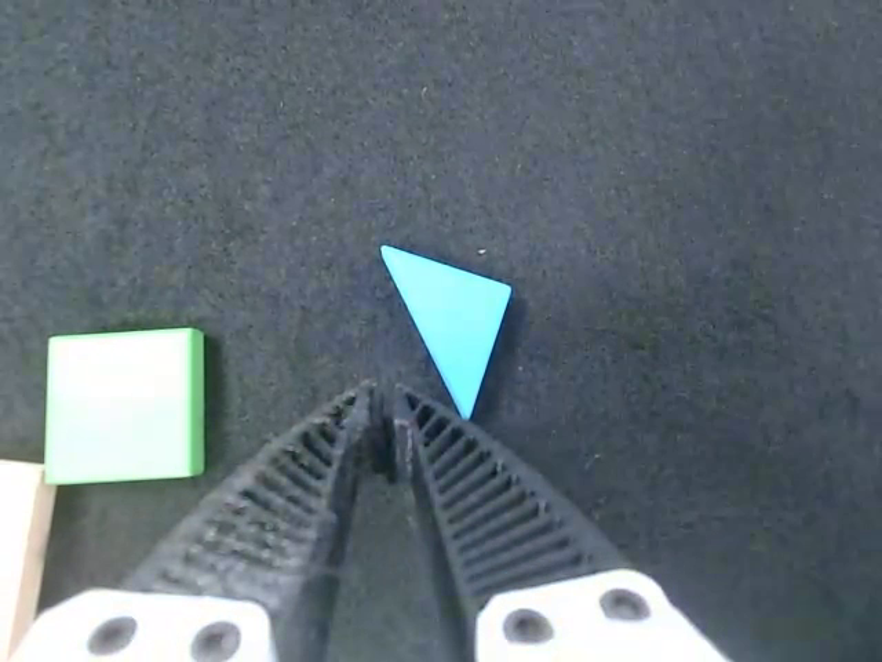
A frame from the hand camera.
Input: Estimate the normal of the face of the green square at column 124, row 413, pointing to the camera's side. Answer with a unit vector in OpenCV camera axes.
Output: (-0.01, -0.13, -0.99)
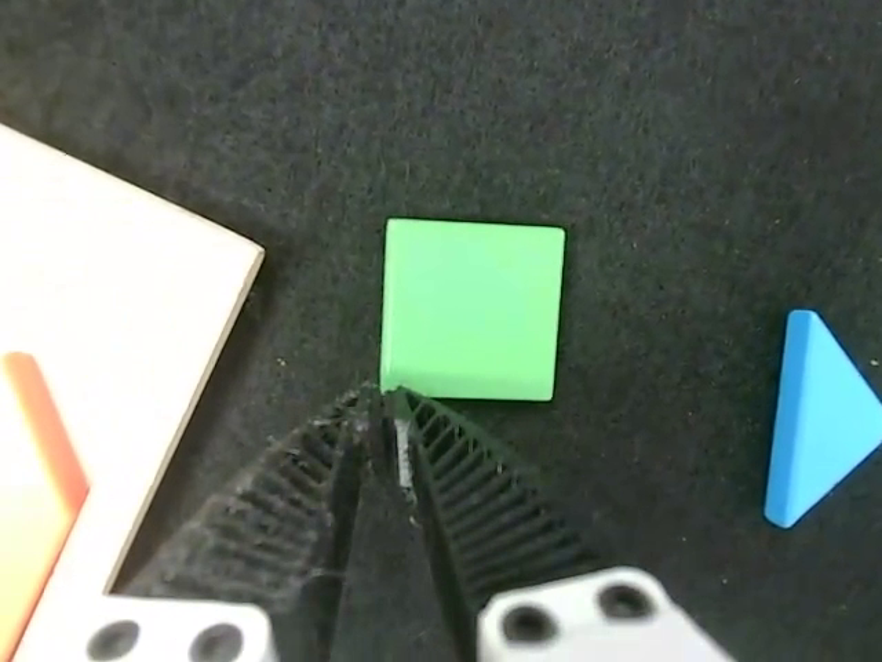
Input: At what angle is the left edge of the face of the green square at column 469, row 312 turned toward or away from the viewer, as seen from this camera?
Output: toward by 8 degrees
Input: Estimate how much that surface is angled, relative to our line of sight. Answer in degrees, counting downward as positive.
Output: 5
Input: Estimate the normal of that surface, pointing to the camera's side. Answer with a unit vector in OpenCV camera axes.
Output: (0.09, 0.12, -0.99)
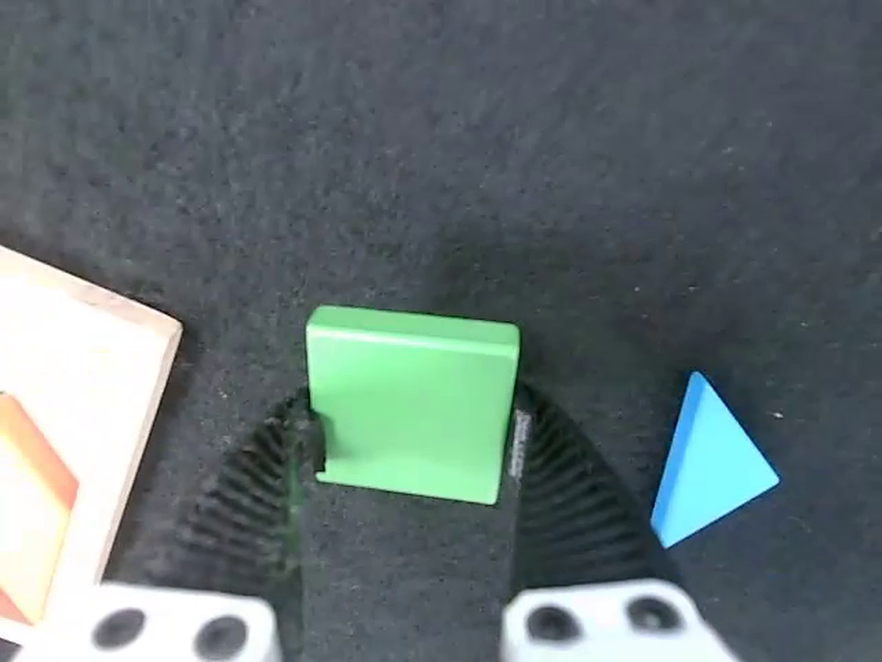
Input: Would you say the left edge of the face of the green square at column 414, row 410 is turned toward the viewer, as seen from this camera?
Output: no
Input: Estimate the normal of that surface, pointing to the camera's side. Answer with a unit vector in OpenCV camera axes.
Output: (-0.16, 0.48, -0.86)
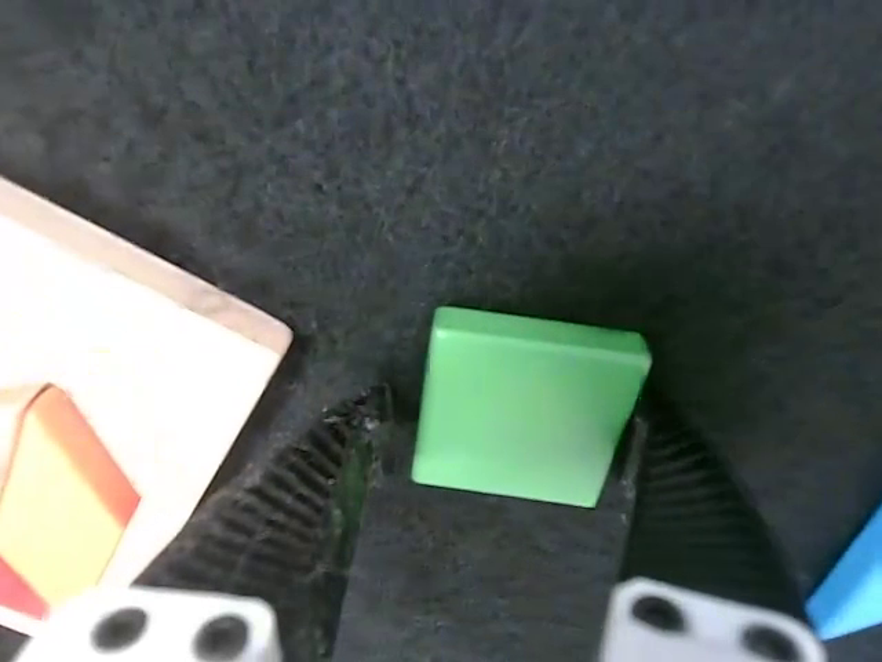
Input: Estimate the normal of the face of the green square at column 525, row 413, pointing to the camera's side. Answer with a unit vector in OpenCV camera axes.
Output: (-0.07, 0.53, -0.85)
